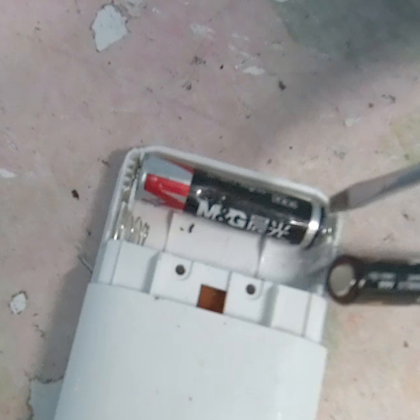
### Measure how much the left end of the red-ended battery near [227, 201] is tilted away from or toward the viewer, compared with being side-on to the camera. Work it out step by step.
Ends: left [139, 173]; right [320, 231]
Axis, right to left (right, down, forward): [-0.95, -0.29, -0.11]
Result: toward the viewer by 8°

